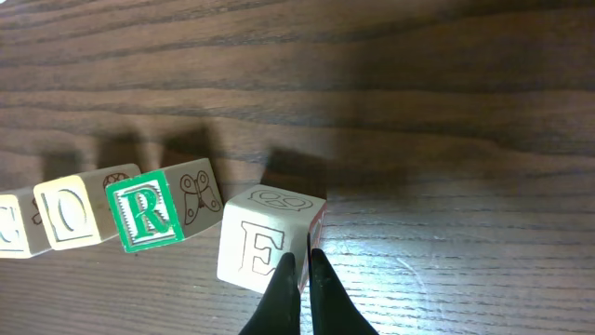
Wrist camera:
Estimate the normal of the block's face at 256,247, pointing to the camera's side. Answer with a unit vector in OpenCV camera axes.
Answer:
x=-0.28, y=0.13, z=-0.95
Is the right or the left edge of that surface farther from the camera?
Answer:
Left
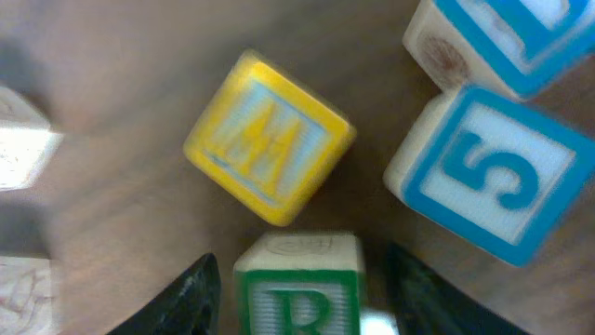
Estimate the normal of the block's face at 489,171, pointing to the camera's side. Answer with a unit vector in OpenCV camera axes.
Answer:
x=-0.19, y=0.02, z=-0.98
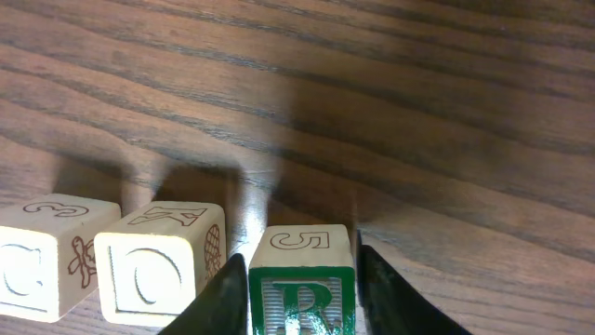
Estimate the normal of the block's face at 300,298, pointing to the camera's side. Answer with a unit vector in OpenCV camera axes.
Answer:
x=-0.04, y=0.08, z=-1.00
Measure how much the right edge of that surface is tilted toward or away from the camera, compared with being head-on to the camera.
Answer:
Toward by 2°
